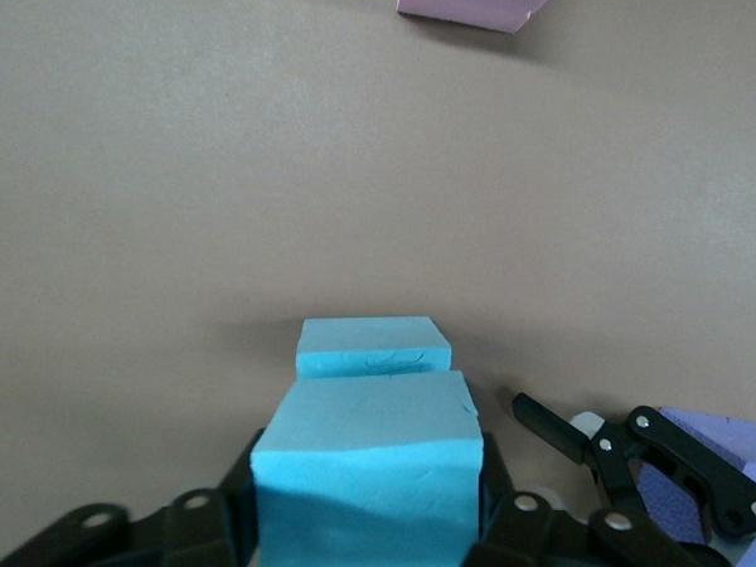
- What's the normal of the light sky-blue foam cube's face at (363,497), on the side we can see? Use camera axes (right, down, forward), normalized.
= [0.03, 0.12, -0.99]
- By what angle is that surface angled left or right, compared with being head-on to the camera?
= 1 degree right
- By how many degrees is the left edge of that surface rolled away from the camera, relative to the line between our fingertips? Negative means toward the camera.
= -5
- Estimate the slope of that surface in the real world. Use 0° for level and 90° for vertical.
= 3 degrees
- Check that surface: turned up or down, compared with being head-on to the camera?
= down
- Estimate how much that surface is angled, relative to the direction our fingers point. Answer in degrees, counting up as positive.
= 0
